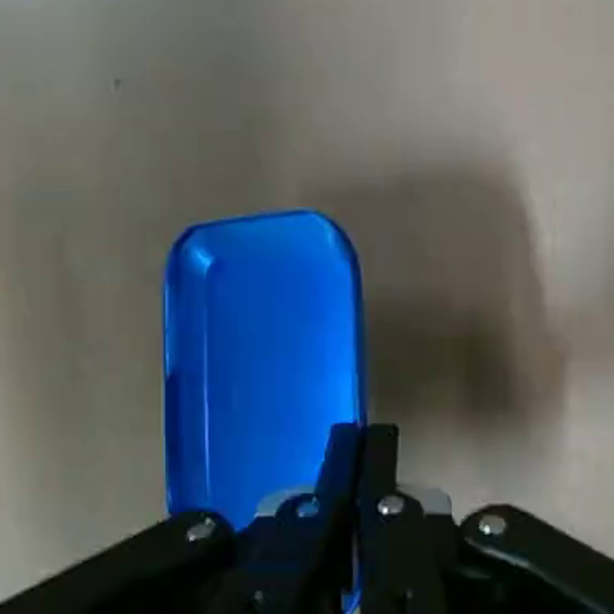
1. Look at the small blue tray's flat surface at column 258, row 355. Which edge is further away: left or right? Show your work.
Normal (right, down, forward): [-0.22, 0.03, -0.97]
Result: The left edge.
